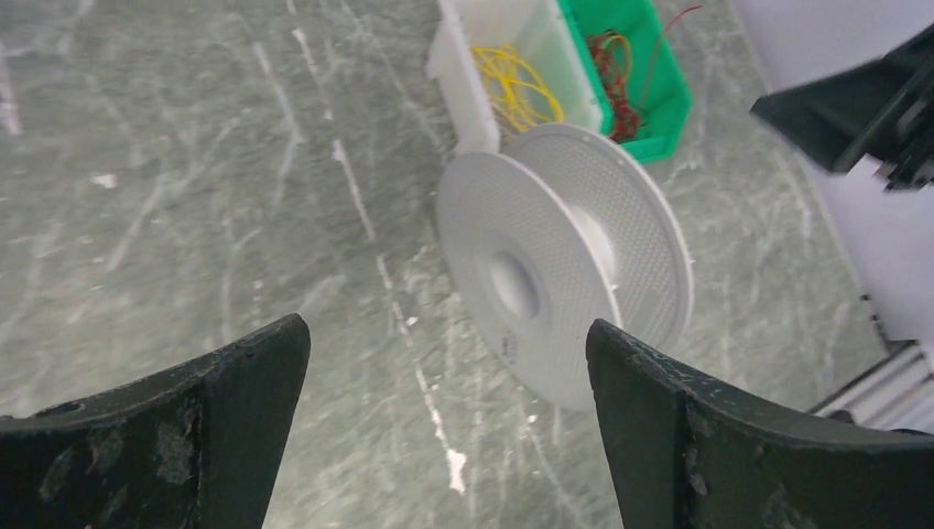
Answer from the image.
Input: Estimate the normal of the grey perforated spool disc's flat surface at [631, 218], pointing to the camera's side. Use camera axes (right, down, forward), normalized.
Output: x=-0.83, y=0.37, z=-0.42
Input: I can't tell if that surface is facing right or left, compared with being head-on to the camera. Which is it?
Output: left
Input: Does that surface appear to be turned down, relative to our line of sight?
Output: yes
